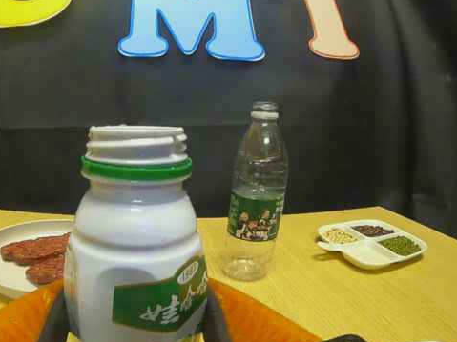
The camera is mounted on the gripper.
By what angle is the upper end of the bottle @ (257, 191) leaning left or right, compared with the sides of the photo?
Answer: Right by 7 degrees
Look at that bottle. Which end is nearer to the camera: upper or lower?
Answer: Upper
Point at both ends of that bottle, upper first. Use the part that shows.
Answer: (263, 101) and (243, 280)
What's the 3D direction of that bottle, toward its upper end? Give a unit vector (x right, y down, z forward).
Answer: (0.07, -0.99, -0.14)
